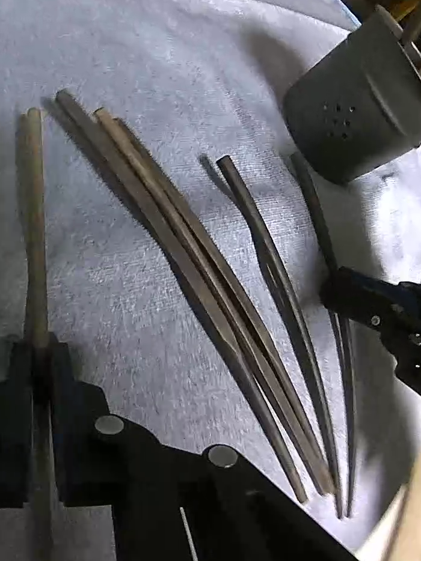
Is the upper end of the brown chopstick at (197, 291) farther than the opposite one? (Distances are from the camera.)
no

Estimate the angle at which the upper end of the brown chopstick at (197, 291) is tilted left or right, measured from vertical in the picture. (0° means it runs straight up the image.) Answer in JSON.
{"direction": "left", "degrees": 31}

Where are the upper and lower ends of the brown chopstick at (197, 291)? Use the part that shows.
(57, 93) and (301, 503)

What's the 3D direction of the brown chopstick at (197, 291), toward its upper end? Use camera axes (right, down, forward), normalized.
x=-0.51, y=-0.82, z=-0.24

